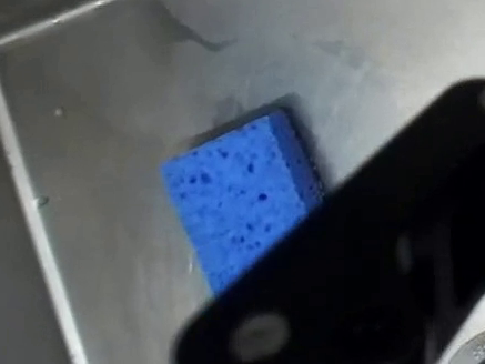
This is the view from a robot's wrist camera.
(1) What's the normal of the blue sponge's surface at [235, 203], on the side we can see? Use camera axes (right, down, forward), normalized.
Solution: [-0.61, 0.34, -0.72]
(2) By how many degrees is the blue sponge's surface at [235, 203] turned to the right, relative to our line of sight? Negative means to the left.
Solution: -41
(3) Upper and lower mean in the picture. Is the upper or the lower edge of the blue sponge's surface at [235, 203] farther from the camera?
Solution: Lower.
